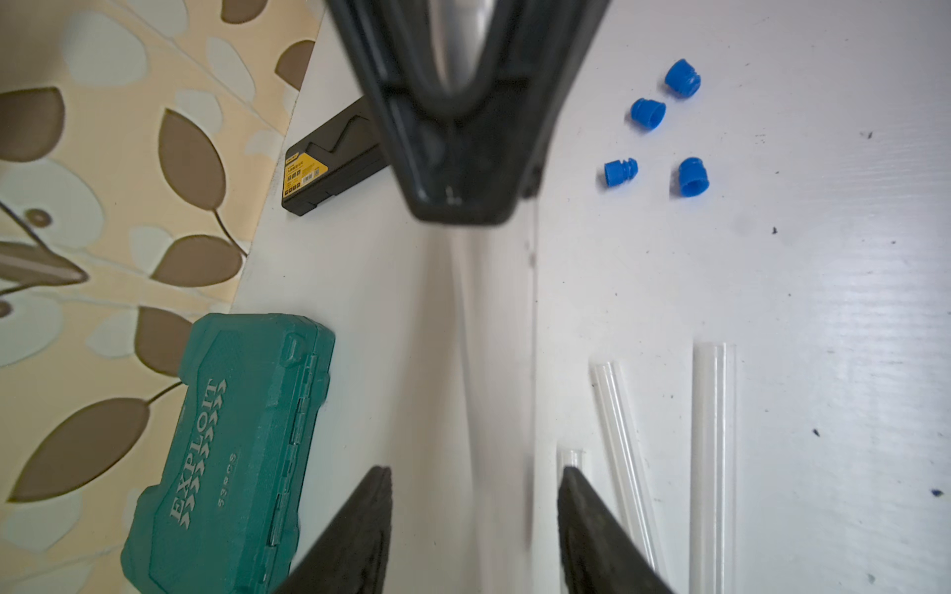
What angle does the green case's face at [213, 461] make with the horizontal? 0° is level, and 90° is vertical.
0 degrees.
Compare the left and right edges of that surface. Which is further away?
The left edge.
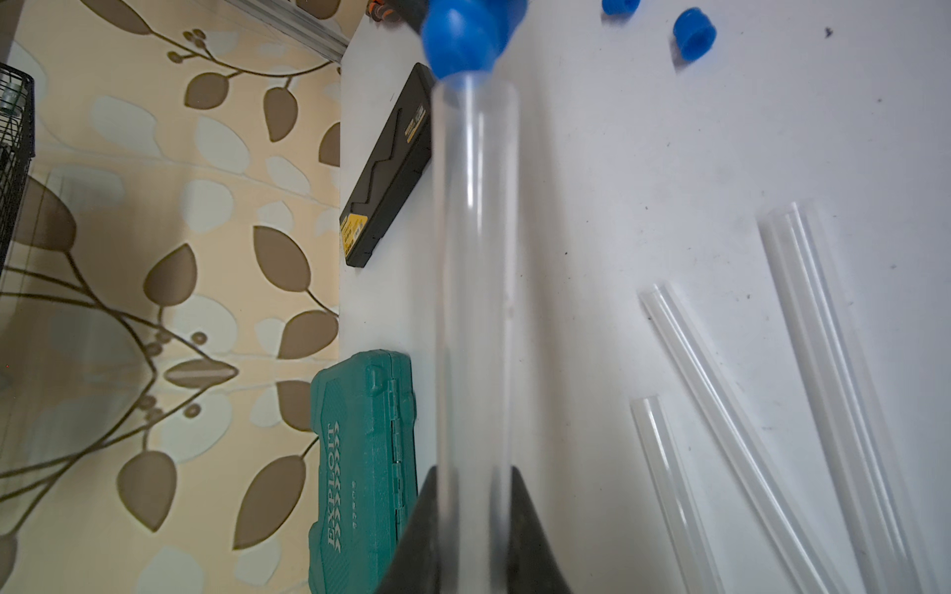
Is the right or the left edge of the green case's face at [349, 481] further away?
The left edge.
